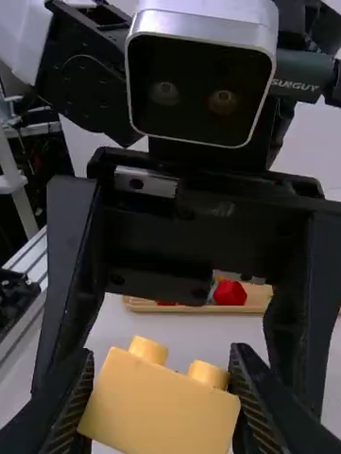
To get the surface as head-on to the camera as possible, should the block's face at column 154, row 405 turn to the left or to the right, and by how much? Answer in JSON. {"turn": "right", "degrees": 3}
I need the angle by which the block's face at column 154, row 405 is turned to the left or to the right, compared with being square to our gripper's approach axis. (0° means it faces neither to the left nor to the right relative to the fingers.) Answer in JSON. {"direction": "left", "degrees": 1}
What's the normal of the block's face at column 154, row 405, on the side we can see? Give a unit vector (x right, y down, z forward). [-0.01, -0.30, -0.95]
